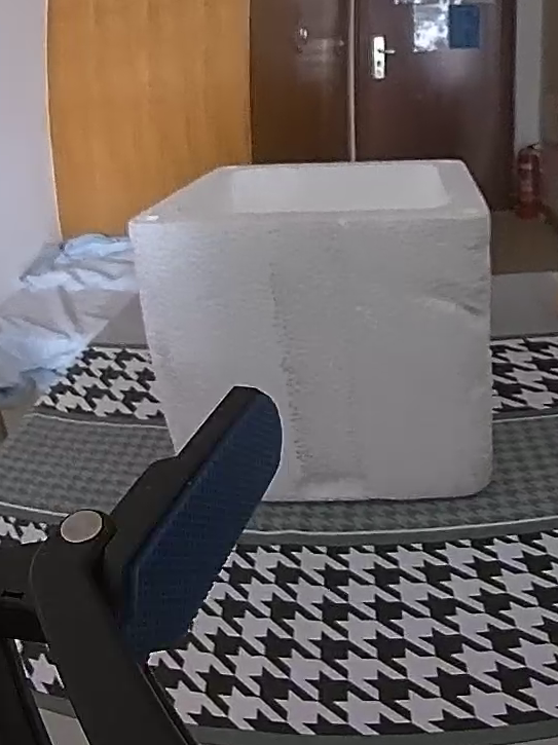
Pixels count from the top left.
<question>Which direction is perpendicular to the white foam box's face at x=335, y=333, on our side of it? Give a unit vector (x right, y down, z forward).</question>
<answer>x=-0.18, y=0.46, z=-0.87</answer>
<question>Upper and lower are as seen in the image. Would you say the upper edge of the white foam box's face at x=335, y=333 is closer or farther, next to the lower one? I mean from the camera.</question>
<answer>closer</answer>
